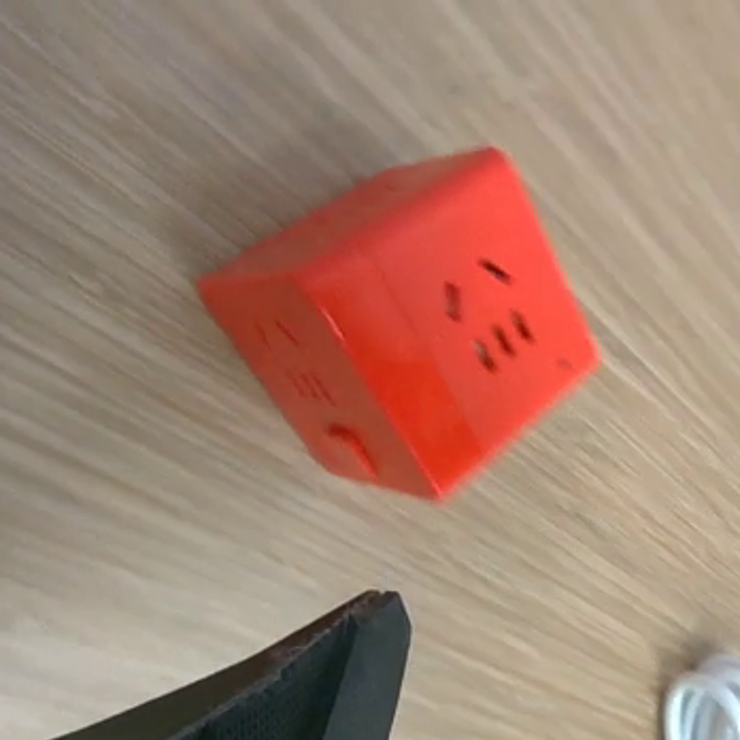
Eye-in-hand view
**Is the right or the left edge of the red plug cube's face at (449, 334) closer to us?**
Left

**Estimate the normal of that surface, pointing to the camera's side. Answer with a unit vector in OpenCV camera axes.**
x=0.46, y=0.05, z=-0.89

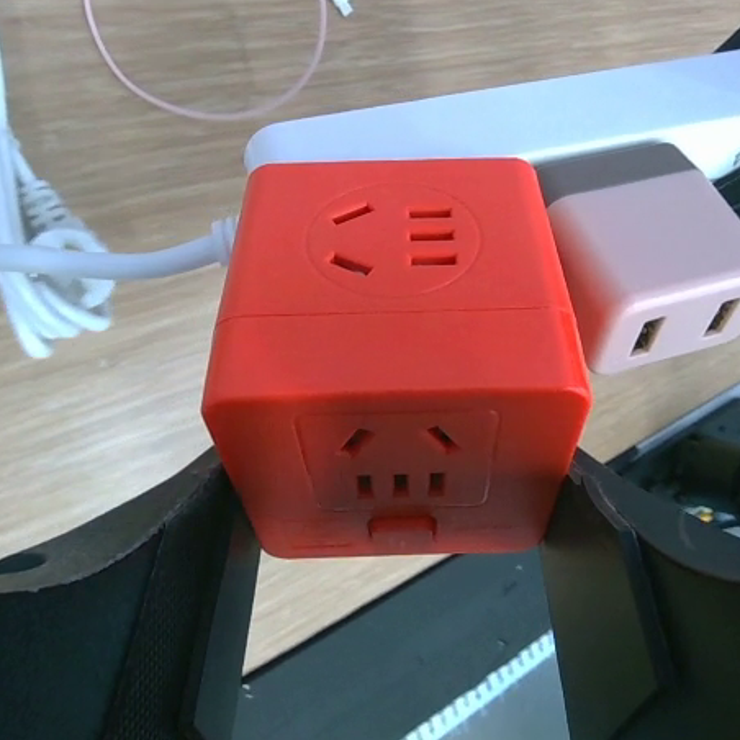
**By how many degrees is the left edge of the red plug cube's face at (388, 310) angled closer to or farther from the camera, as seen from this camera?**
Farther by 3°

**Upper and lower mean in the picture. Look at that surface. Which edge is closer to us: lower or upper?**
Lower

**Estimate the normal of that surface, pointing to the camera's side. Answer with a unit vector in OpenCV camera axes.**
x=-0.06, y=-0.59, z=-0.81

